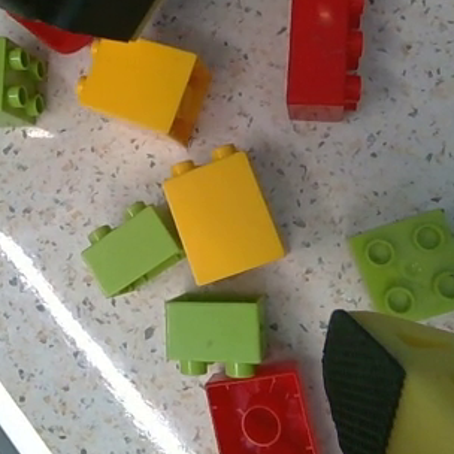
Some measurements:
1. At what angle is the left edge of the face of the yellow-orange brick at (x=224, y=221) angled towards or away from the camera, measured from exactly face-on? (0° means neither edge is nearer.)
8° away
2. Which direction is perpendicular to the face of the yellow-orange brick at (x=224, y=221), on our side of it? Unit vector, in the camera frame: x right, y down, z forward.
x=-0.13, y=-0.02, z=-0.99
